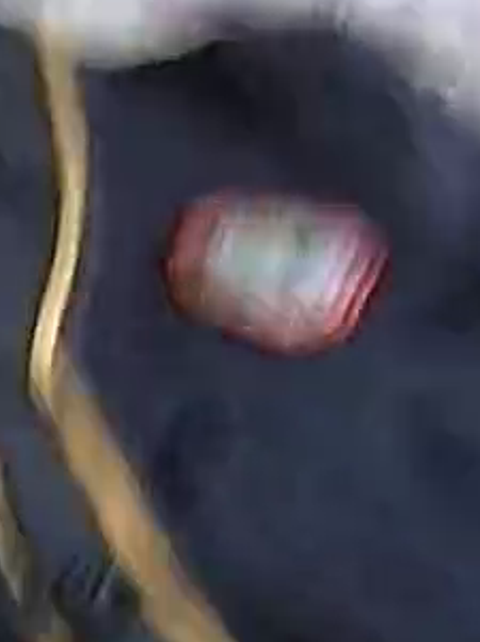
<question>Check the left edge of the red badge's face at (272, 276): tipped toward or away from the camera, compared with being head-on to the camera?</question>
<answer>Toward</answer>
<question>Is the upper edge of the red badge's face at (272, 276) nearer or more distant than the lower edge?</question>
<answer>More distant</answer>
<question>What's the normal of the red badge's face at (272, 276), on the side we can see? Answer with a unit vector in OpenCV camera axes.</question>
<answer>x=0.20, y=-0.81, z=-0.55</answer>
